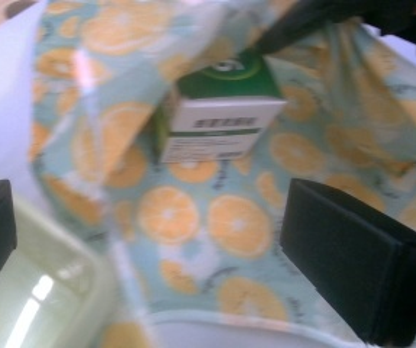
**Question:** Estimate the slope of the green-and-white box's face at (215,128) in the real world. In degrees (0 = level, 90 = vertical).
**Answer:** 90°

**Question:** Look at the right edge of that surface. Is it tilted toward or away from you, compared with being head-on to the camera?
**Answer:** away

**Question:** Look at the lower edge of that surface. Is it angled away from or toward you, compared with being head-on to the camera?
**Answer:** away

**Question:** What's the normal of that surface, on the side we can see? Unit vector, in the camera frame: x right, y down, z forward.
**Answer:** (0.24, 0.87, -0.44)

